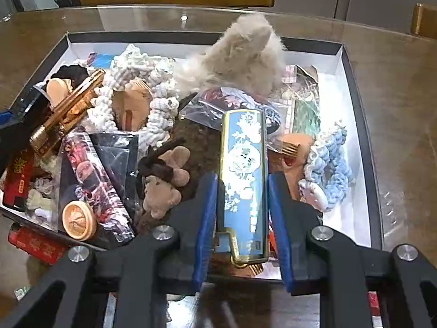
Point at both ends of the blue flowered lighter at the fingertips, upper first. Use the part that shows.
(244, 109) and (239, 266)
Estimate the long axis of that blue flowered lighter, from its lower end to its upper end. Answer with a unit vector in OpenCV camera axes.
x=0.07, y=-0.90, z=0.43
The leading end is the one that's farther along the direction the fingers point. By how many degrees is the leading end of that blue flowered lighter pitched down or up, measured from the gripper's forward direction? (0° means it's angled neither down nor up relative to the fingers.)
up by 37°
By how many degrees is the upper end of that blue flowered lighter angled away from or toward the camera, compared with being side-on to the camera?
away by 23°
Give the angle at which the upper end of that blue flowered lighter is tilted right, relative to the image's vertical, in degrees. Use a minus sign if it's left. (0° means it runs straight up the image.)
2
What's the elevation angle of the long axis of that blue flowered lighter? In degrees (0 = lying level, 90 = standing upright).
3°
